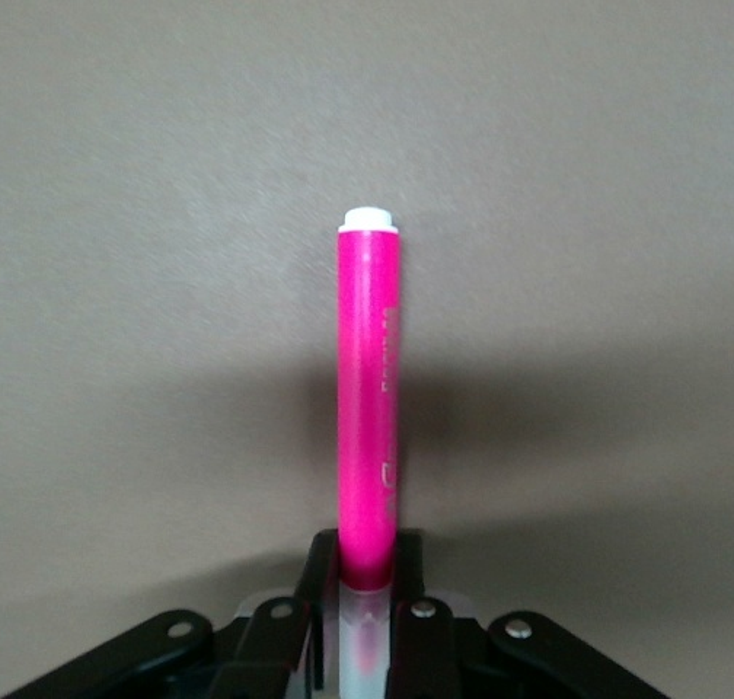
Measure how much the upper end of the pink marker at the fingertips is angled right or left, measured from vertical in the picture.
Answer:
0 deg
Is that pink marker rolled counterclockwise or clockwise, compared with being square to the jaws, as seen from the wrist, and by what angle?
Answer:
clockwise by 2 deg
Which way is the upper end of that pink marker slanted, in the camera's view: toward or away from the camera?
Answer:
toward the camera
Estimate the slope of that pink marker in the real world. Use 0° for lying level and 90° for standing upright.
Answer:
3 deg
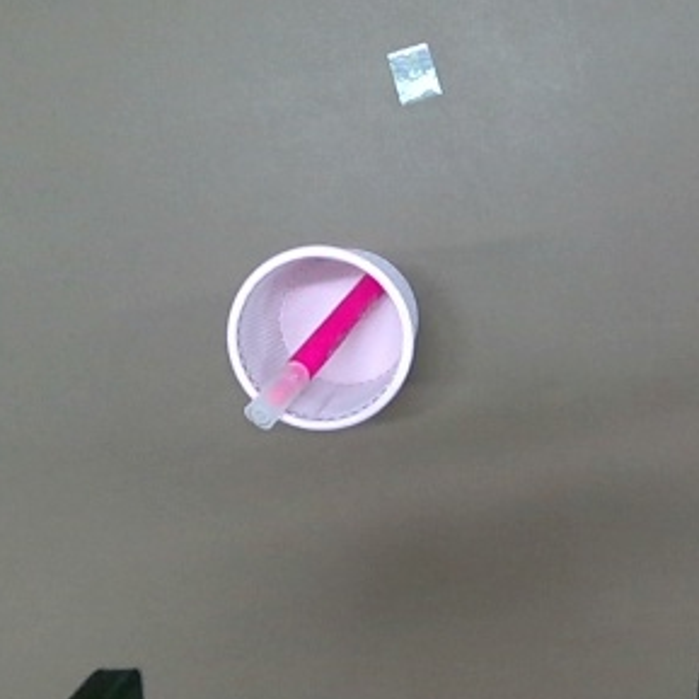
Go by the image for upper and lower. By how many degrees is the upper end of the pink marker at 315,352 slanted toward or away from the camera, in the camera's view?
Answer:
away from the camera by 39 deg
